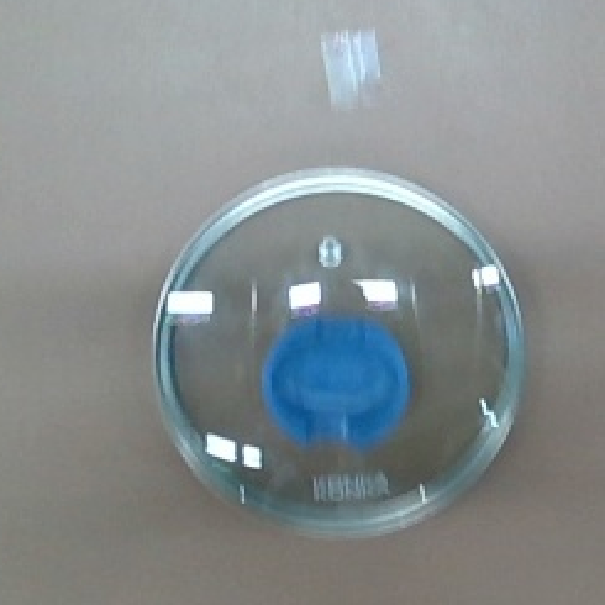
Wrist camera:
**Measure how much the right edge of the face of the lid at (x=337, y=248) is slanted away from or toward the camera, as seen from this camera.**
toward the camera by 1°

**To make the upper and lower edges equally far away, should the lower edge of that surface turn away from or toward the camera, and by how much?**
turn it toward the camera by 6°

